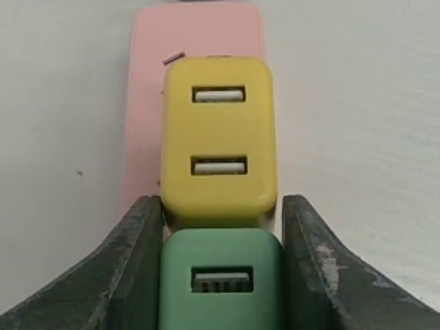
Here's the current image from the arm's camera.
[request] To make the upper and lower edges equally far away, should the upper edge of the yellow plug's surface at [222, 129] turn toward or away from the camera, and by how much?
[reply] Turn it 28° toward the camera
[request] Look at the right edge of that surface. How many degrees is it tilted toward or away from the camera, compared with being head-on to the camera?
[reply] 2° toward
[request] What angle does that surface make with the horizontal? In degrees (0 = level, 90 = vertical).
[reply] 1°
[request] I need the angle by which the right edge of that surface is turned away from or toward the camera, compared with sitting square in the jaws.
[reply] 1° toward
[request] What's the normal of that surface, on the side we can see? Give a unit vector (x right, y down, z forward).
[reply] x=-0.03, y=-0.42, z=-0.91
